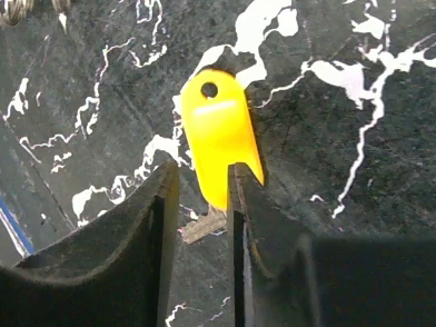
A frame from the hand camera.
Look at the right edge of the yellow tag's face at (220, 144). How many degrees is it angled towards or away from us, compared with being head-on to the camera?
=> towards by 7 degrees
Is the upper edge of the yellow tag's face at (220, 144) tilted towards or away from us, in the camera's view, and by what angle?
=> towards by 22 degrees
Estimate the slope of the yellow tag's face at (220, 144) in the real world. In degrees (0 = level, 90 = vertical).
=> 31 degrees
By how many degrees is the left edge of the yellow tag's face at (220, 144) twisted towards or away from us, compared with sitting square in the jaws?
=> away by 7 degrees
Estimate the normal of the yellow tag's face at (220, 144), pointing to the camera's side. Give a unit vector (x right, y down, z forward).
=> x=-0.12, y=0.41, z=-0.91
